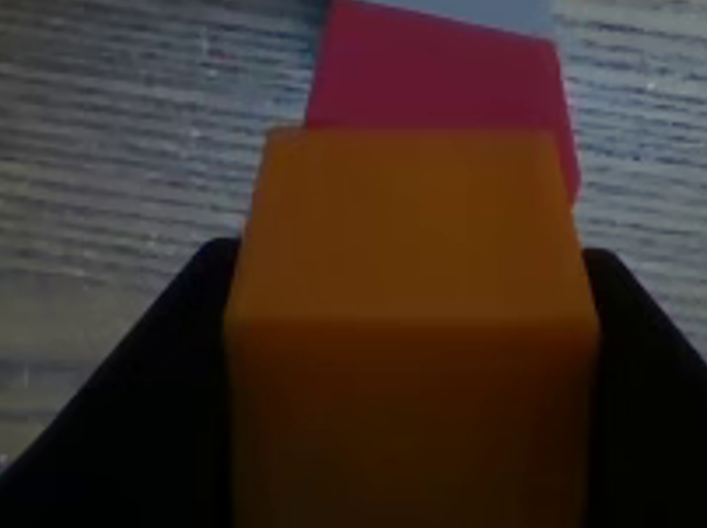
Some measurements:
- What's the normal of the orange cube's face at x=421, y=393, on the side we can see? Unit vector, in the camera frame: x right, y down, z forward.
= x=-0.02, y=0.52, z=-0.85
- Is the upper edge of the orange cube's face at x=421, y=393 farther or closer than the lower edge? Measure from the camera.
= Closer
